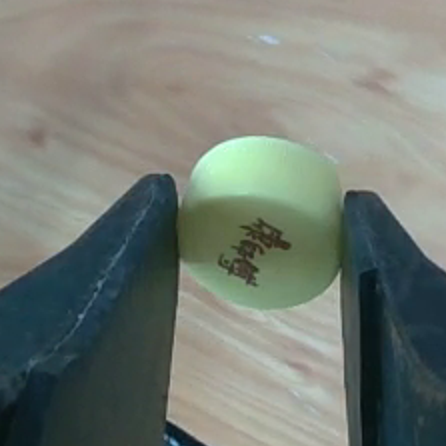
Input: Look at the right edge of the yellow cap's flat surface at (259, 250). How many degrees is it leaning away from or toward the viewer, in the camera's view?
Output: 12° toward
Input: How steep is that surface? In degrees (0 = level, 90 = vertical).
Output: 47°
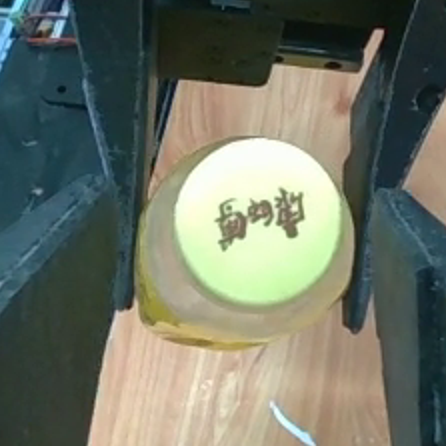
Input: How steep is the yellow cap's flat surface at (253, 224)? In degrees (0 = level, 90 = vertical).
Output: 22°
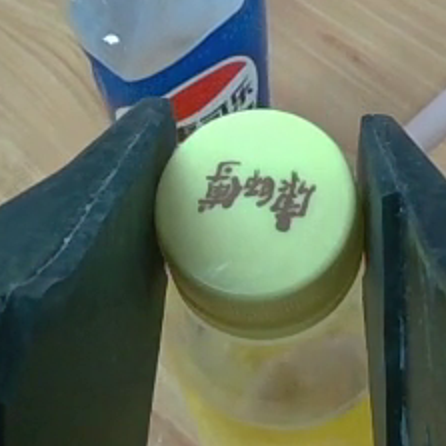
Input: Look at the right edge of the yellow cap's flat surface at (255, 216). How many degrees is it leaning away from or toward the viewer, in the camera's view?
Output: 4° toward
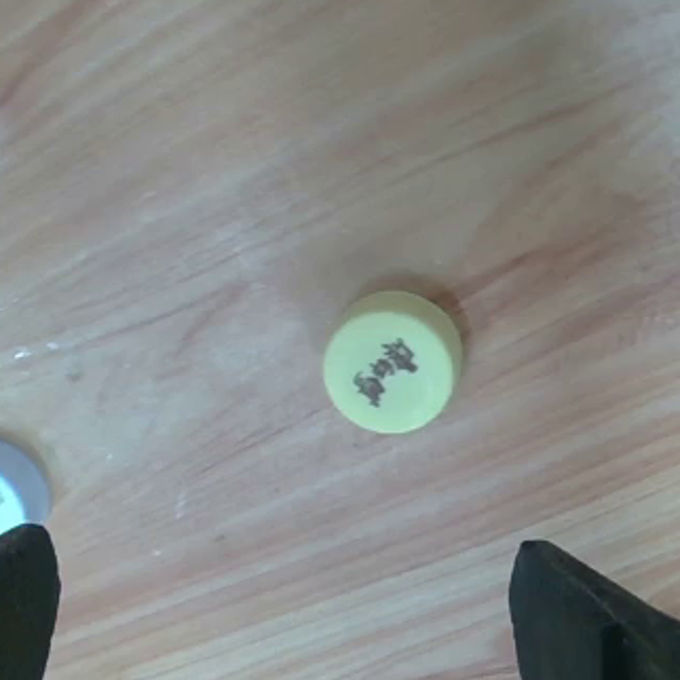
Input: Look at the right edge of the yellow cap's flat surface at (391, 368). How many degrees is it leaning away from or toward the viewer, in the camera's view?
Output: 10° toward
